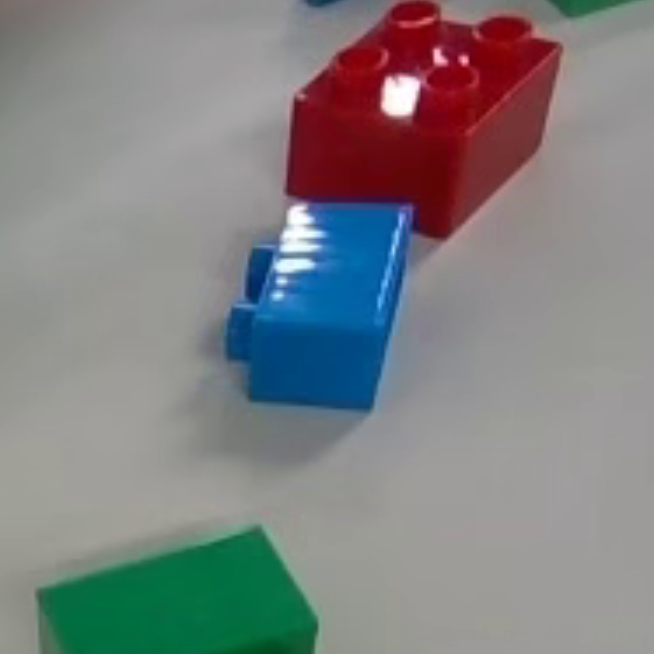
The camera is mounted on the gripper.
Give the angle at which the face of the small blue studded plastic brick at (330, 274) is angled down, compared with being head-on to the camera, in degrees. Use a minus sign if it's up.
-55
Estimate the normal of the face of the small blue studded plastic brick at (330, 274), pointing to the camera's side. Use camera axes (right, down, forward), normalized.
(0.03, -0.80, -0.60)
